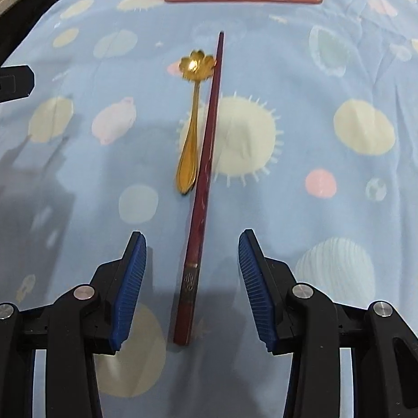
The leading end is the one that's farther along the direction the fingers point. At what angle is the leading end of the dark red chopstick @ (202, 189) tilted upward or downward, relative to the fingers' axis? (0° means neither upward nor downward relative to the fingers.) Upward by 44 degrees.
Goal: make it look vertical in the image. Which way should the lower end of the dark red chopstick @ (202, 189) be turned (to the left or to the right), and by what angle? Turn it to the right by 7 degrees.
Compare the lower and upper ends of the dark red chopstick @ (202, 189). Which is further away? The upper end.
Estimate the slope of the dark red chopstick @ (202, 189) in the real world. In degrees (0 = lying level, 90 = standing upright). 2 degrees.
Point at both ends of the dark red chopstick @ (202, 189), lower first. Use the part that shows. (180, 345) and (221, 31)
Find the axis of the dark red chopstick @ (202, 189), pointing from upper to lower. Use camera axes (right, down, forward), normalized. [-0.10, 0.91, -0.40]
